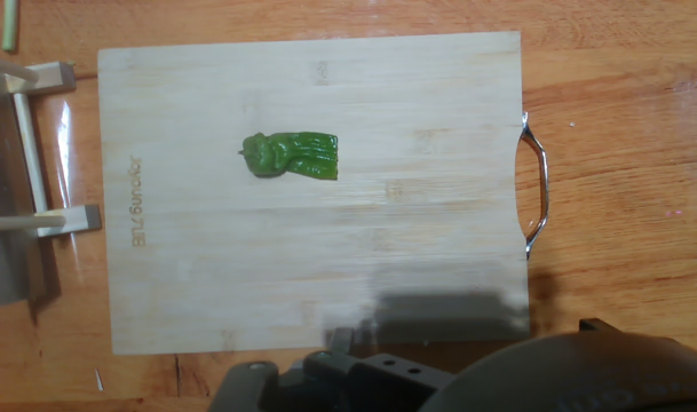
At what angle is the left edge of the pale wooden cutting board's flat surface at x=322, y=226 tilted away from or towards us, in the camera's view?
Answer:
6° away
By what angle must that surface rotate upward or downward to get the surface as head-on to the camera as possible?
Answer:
turn it 4° up
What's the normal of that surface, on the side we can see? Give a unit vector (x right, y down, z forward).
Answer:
(-0.05, 0.03, -1.00)
